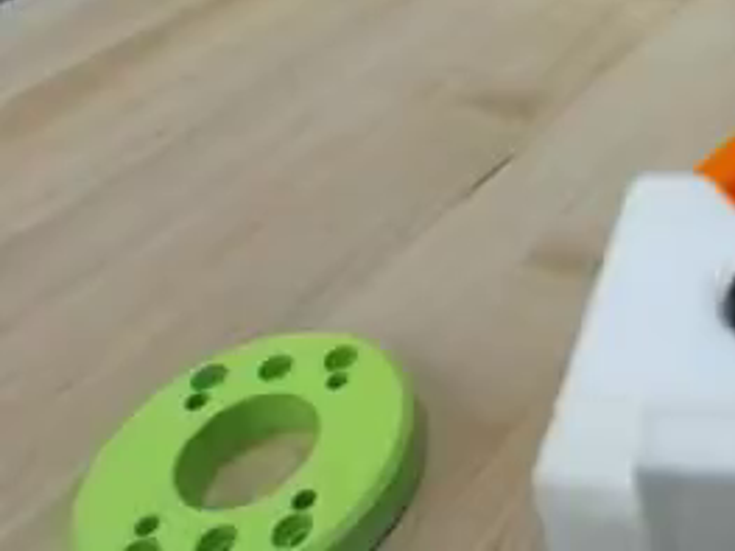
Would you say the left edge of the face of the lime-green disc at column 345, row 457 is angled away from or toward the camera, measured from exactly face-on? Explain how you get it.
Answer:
Normal (right, down, forward): (-0.30, -0.67, -0.68)
Result: Away
